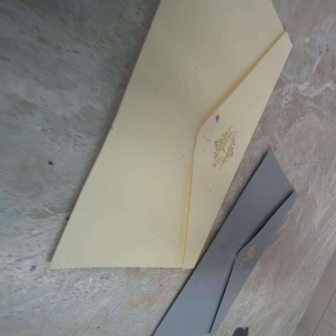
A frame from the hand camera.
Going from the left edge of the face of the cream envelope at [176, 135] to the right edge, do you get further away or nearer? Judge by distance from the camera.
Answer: Further away
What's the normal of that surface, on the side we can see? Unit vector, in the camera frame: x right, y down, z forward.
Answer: (0.46, 0.29, -0.84)
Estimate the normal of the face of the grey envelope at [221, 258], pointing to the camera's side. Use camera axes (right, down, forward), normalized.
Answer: (0.46, 0.29, -0.84)
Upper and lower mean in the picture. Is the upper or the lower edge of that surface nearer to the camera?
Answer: The upper edge
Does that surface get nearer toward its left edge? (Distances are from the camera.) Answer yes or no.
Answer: Yes
